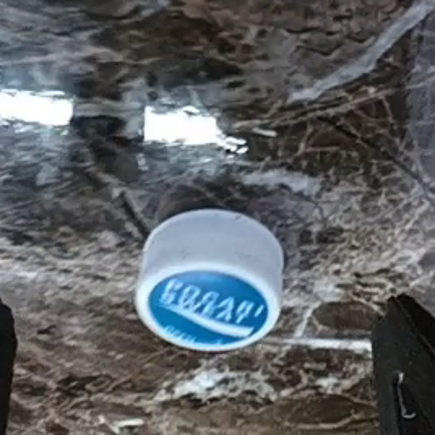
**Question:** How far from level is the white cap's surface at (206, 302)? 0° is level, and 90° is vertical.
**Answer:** 2 deg

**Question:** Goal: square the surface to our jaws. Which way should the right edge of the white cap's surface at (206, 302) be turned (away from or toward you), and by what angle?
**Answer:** Turn it 6 deg away from me

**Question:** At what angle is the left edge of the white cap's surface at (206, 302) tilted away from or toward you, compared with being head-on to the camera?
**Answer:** 7 deg away from me

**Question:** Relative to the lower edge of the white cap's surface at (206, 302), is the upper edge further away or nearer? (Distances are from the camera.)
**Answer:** Nearer

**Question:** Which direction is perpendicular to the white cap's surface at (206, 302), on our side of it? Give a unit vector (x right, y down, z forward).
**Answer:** [-0.07, 0.63, -0.78]

